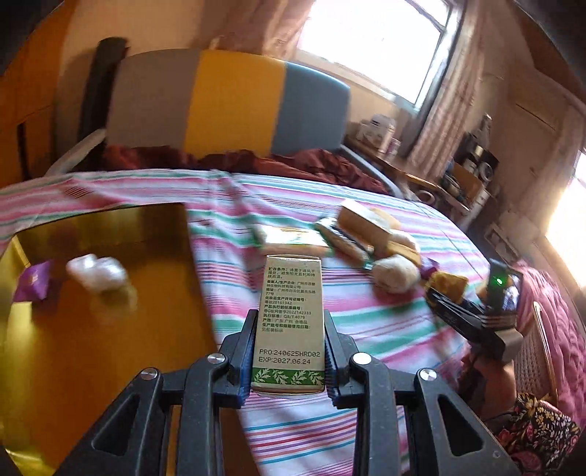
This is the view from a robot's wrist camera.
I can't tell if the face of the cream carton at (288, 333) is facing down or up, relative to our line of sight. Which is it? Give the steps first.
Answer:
Normal (right, down, forward): [0.05, -0.70, -0.71]
Result: Up
